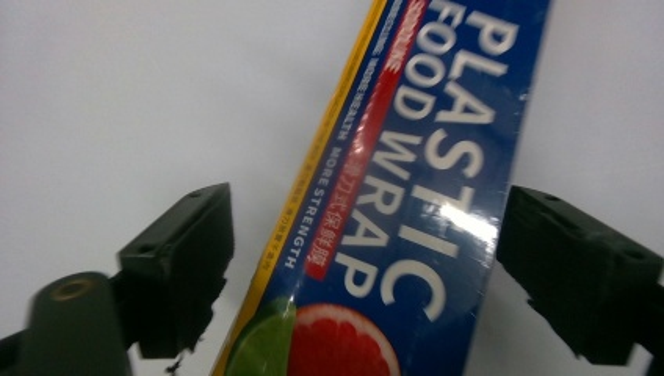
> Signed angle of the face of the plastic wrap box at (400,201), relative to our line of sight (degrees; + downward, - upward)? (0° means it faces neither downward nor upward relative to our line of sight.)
-15
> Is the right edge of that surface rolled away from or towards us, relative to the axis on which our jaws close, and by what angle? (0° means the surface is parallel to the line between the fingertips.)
3° towards
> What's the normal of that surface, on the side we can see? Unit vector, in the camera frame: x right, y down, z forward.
[-0.05, -0.29, -0.96]
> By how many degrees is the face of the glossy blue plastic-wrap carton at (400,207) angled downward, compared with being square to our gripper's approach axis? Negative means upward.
-35
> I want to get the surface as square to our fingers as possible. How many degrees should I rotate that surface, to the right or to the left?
Turn it 4° right
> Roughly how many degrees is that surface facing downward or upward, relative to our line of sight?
14° up
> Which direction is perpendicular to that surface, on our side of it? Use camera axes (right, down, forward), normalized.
[-0.05, -0.29, -0.96]
